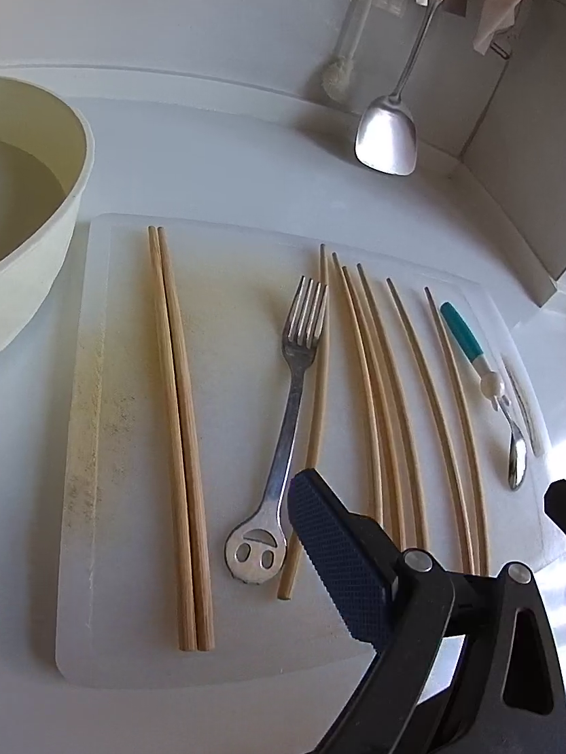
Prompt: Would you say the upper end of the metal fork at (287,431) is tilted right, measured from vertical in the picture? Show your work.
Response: Ends: upper (309,276); lower (249,583)
Result: Yep.

